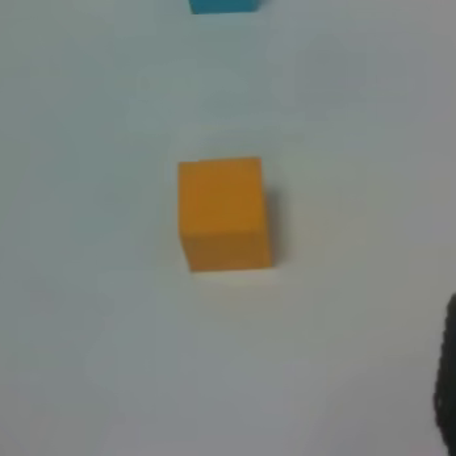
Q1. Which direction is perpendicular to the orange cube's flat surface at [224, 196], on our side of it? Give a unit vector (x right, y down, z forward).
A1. [-0.10, -0.48, -0.87]

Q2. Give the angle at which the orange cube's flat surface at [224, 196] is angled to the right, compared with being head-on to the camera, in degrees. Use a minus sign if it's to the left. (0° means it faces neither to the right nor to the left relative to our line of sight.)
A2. -7

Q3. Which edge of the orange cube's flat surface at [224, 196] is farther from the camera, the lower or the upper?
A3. Upper

